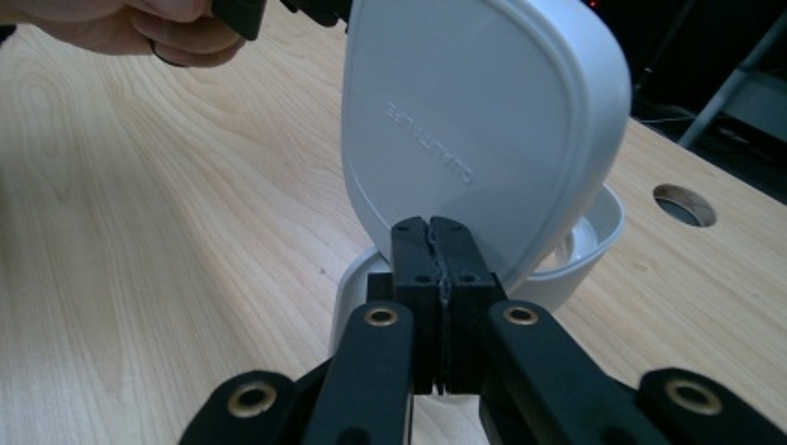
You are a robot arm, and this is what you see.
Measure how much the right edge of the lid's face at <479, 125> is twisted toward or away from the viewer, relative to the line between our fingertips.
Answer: 48° toward the viewer
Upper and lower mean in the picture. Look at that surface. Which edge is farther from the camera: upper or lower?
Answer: The lower edge
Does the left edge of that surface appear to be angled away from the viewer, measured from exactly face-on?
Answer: Yes
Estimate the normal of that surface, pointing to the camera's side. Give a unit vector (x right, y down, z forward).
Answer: (-0.74, 0.35, -0.58)
